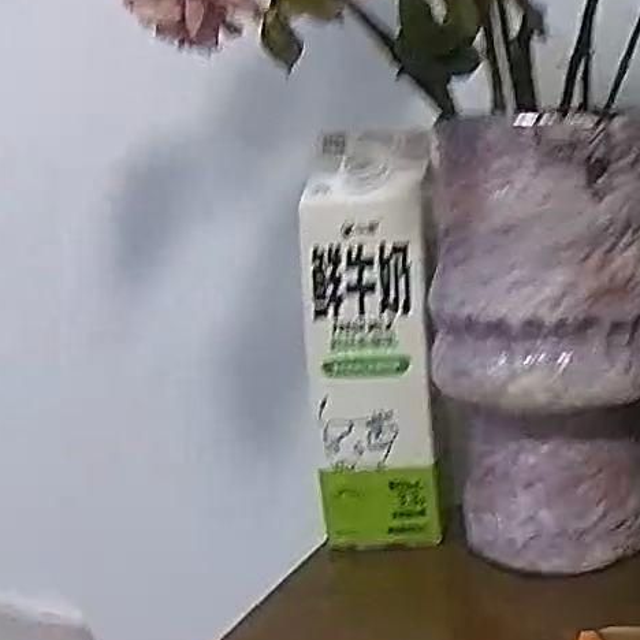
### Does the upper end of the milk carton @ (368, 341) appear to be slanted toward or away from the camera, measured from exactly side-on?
toward

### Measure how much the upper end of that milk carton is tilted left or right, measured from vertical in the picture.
5° left

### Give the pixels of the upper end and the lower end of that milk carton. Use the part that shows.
(355, 133) and (395, 549)

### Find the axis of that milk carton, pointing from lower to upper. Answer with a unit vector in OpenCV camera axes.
(-0.12, -0.98, -0.14)

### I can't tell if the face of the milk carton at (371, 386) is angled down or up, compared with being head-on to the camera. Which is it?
down

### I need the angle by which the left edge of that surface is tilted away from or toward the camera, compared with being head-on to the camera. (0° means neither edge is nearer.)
13° away

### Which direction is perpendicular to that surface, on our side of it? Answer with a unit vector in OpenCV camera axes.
(-0.28, 0.18, -0.94)

